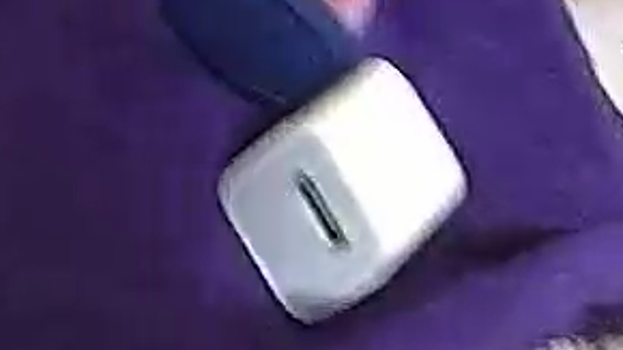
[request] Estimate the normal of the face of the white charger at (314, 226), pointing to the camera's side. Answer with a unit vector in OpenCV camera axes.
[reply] x=-0.47, y=0.33, z=-0.82
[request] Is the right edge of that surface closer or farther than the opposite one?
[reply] Closer
